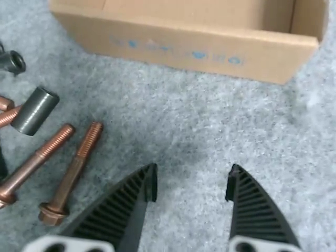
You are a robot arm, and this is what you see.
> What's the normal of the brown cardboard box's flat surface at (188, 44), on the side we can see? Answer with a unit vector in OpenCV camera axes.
x=-0.22, y=0.96, z=-0.19
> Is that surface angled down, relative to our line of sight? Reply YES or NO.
YES
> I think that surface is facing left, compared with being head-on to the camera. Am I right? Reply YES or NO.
YES
